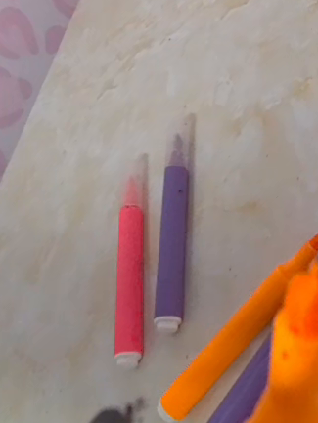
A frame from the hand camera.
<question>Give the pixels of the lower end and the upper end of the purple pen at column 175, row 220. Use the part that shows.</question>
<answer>column 167, row 333 and column 183, row 114</answer>
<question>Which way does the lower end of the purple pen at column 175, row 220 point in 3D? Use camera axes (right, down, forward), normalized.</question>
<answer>[-0.06, 0.86, -0.51]</answer>
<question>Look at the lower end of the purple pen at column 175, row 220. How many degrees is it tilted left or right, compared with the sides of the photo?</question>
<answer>left by 4°</answer>
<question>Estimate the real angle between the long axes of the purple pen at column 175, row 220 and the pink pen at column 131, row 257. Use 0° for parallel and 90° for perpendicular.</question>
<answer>7°</answer>
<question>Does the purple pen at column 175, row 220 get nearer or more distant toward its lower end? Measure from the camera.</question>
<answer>nearer</answer>
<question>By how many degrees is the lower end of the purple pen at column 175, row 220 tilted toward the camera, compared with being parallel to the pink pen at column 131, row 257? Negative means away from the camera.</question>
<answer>-6</answer>
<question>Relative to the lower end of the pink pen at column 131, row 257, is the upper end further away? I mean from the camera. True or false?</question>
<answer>true</answer>
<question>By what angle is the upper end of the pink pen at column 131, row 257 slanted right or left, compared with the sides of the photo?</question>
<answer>right by 2°</answer>
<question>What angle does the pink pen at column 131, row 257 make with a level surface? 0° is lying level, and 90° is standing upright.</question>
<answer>3°</answer>
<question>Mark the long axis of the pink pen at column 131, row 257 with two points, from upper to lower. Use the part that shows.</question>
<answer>column 135, row 154 and column 127, row 367</answer>
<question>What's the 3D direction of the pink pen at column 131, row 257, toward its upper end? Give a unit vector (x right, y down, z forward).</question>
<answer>[-0.01, -0.80, 0.60]</answer>
